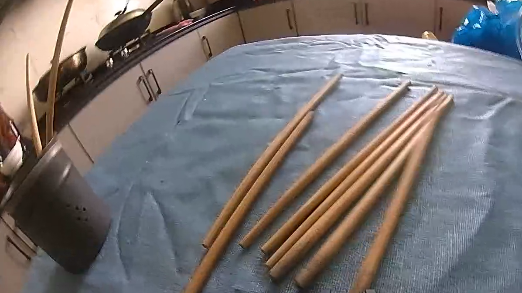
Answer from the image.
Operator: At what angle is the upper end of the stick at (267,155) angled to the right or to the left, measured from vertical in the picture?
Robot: to the right by 38°
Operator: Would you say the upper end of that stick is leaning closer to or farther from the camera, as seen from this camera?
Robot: farther from the camera
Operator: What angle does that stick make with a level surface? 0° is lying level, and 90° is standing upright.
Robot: 0°
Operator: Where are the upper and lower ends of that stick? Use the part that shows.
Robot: (340,72) and (204,246)
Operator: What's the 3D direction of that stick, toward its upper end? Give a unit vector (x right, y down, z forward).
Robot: (0.51, -0.61, 0.61)
